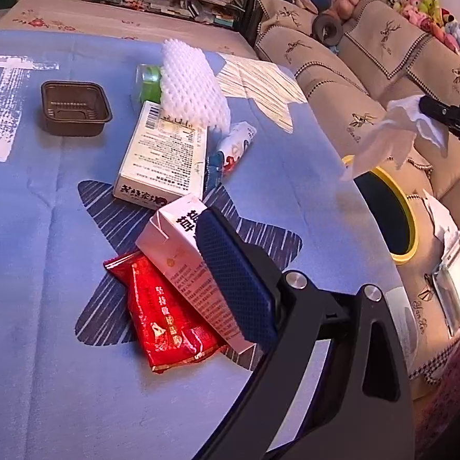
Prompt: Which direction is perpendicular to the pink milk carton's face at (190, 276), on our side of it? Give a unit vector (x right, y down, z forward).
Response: x=-0.39, y=0.33, z=-0.86

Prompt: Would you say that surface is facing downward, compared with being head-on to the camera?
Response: yes

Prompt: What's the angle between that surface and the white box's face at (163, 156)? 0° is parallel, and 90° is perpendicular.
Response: 74°

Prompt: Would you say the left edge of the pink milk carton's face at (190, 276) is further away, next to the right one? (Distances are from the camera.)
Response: yes

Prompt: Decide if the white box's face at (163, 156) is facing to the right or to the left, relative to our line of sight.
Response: to the right

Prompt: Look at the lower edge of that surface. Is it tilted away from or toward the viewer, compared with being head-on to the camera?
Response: toward the viewer

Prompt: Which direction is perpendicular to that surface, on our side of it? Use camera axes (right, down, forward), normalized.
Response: x=0.44, y=-0.53, z=-0.73

